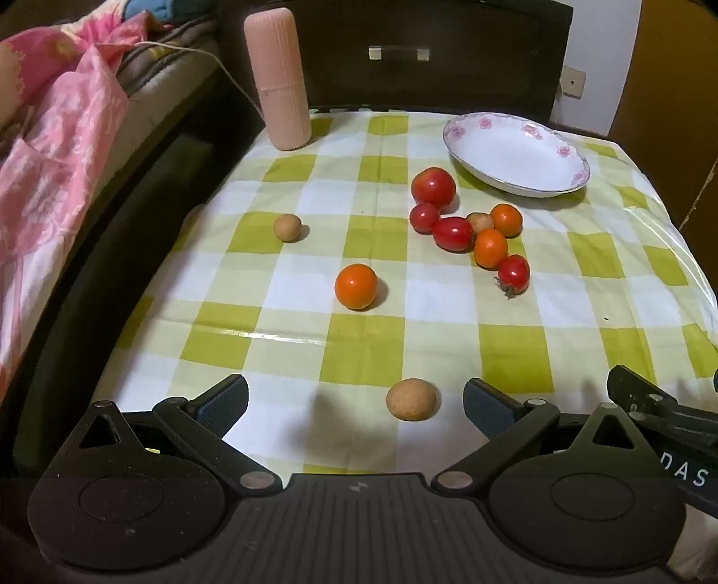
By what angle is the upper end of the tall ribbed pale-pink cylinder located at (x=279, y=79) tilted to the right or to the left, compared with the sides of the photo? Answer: left by 11 degrees
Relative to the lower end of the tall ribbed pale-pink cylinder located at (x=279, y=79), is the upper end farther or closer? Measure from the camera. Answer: closer
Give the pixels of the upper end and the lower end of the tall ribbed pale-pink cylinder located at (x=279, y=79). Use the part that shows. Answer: (x=266, y=10) and (x=294, y=149)
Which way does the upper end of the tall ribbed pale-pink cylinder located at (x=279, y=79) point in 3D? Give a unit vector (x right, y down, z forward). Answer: (-0.07, -0.60, -0.80)
